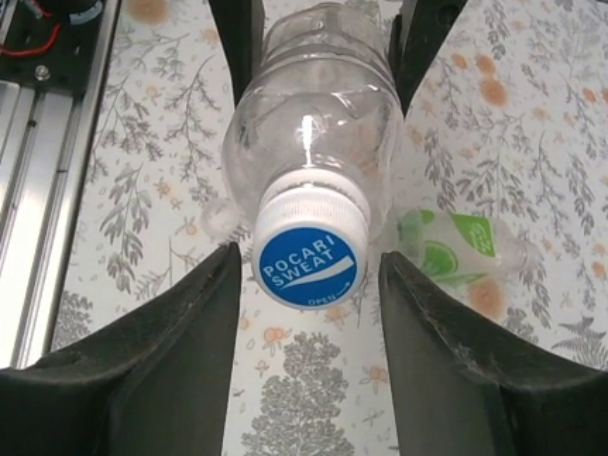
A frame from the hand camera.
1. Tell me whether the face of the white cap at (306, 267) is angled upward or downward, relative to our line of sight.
down
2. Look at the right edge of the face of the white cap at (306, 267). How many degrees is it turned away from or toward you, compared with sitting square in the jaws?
toward by 1 degree
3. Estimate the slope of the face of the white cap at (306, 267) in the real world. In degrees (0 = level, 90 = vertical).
61 degrees
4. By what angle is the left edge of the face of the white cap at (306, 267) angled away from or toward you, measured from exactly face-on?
away by 3 degrees
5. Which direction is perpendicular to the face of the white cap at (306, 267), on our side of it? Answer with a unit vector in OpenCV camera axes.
(-0.04, 0.59, -0.81)
